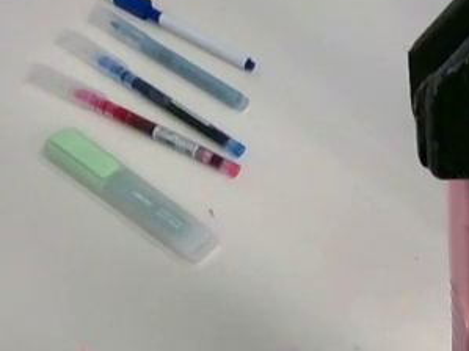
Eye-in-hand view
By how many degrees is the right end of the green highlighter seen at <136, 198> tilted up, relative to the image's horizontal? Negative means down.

-37

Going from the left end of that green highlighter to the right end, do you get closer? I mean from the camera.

yes

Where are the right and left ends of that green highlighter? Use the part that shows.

<209, 253> and <53, 135>

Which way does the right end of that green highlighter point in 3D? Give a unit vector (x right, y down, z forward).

(0.74, 0.61, -0.28)

